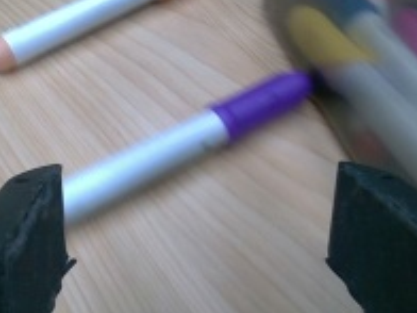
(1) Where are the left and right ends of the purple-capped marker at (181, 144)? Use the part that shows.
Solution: (57, 206) and (309, 80)
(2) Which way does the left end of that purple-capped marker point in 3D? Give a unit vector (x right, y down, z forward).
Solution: (-0.82, 0.43, -0.39)
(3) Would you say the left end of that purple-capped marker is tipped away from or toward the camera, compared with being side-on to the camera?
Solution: toward
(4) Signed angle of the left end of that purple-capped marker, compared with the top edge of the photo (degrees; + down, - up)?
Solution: 26
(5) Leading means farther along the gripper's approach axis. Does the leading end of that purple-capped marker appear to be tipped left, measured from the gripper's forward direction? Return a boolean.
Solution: false
